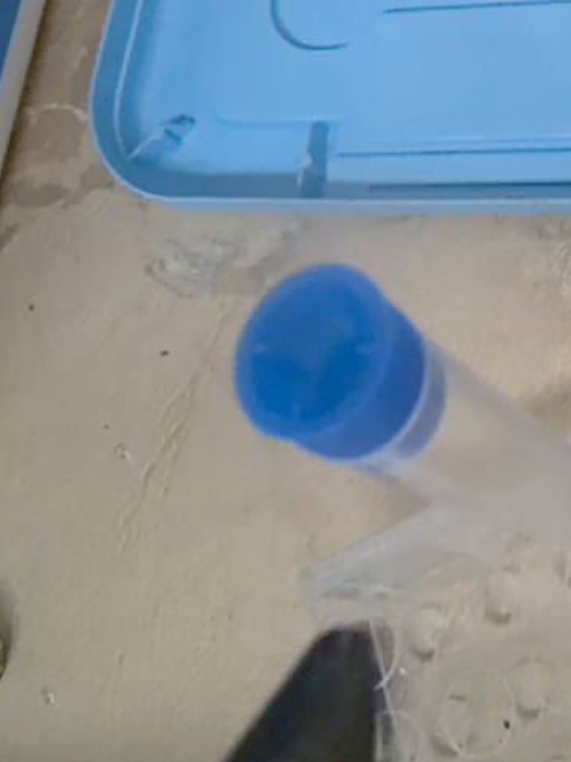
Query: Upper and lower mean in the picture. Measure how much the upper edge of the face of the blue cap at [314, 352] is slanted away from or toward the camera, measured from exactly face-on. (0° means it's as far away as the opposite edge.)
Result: Away from the camera by 6°.
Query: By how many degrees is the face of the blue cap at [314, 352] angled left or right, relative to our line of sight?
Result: Left by 23°.
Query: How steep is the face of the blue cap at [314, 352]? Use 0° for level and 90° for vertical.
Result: 9°.
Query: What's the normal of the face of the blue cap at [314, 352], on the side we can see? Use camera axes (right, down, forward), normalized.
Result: [-0.42, -0.07, -0.91]
